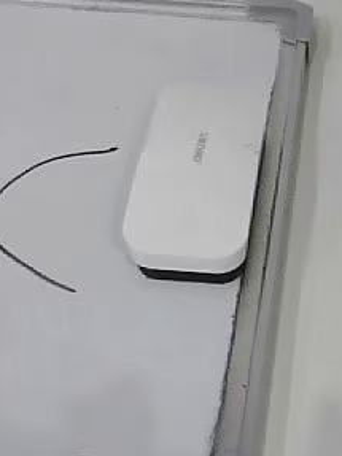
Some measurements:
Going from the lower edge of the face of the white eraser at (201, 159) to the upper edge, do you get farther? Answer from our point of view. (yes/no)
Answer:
Yes.
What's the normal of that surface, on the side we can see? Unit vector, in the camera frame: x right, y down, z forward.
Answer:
[-0.07, -0.69, -0.72]
